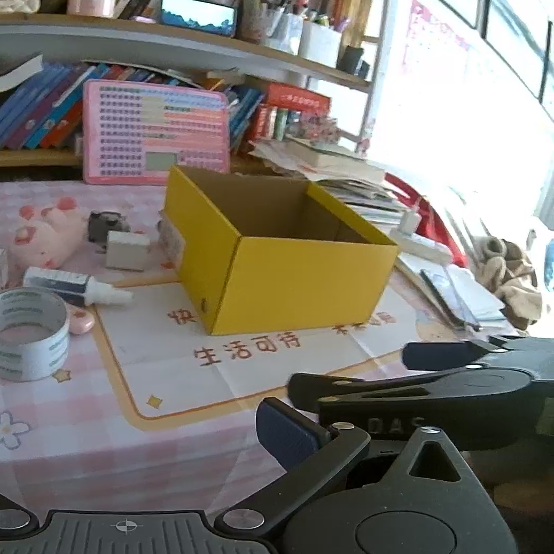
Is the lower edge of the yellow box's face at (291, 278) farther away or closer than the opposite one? Farther away
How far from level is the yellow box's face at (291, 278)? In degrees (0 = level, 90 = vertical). 90°
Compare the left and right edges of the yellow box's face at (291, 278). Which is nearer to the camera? Left
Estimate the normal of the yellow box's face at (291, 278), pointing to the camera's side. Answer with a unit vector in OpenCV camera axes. x=0.47, y=0.56, z=-0.69
